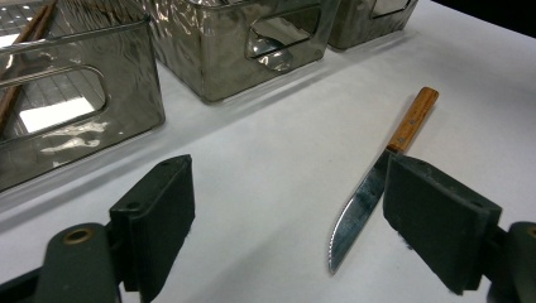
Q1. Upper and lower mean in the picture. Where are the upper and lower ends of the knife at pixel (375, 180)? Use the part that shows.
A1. (430, 87) and (323, 267)

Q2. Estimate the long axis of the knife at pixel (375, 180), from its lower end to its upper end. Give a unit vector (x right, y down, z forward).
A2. x=0.60, y=-0.60, z=0.53

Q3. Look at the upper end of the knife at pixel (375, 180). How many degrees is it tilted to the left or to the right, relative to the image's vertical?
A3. 31° to the right

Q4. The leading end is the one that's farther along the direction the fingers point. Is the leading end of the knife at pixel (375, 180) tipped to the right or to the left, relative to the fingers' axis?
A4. to the right

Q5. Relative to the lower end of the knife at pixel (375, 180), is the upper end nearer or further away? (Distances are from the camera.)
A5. further away

